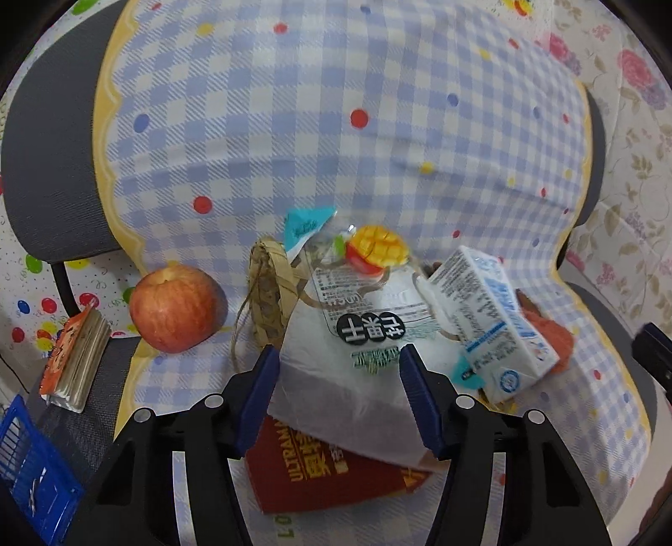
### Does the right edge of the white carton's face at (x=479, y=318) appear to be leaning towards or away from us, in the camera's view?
Towards

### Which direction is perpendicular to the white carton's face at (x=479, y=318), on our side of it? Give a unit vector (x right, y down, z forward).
[-0.87, -0.12, -0.48]

